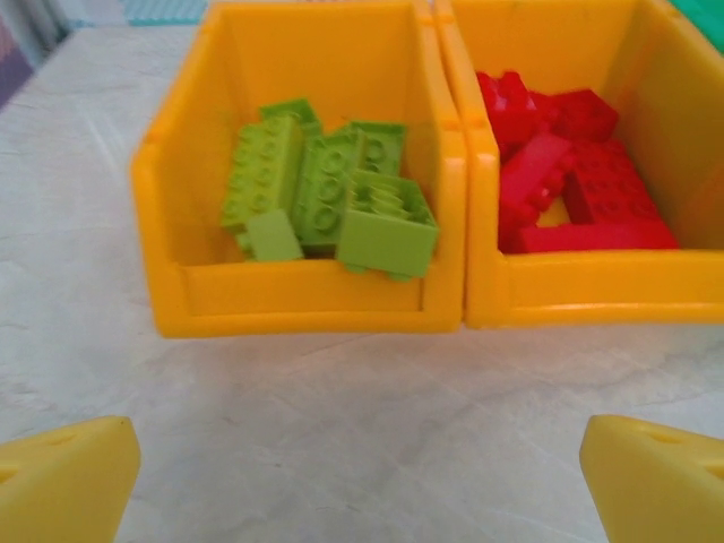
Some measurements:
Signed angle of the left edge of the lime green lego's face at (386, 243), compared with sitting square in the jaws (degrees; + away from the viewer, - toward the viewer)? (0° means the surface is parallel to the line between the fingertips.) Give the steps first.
Normal (right, down, forward): x=-0.03, y=0.37, z=-0.93
Line between the fingertips: x=1.00, y=-0.01, z=0.01
Result: 3
